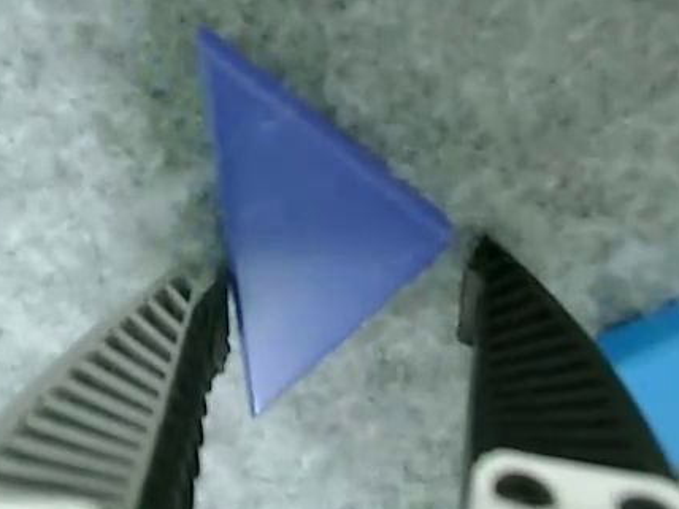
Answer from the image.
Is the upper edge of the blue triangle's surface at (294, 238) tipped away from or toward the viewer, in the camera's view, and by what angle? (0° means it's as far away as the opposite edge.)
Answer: toward by 28 degrees
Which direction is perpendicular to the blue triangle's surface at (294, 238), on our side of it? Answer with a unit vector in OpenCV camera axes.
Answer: [0.04, 0.49, -0.87]
